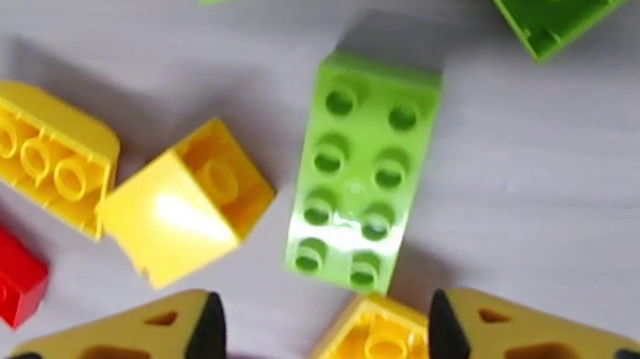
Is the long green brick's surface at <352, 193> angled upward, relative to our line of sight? No
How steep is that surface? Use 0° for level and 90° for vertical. 2°
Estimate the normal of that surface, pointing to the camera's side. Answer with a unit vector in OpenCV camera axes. [-0.21, 0.37, -0.90]
